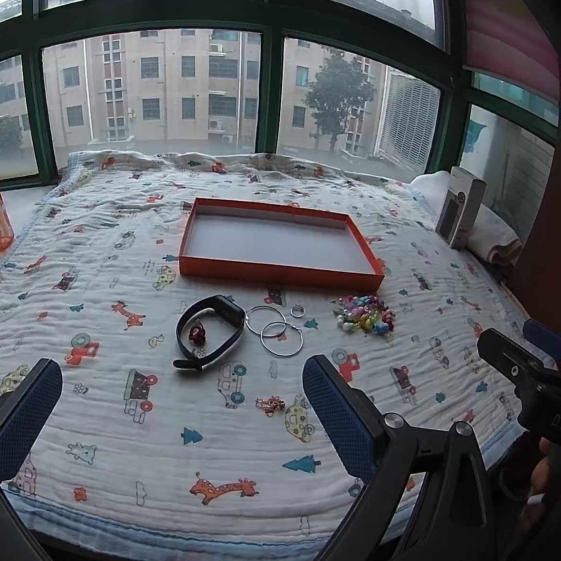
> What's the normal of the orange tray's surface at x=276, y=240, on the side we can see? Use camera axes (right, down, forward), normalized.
x=0.20, y=-0.76, z=-0.62
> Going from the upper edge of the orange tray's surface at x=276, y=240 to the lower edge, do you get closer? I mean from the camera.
yes
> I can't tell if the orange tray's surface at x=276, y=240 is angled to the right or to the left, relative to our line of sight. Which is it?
right
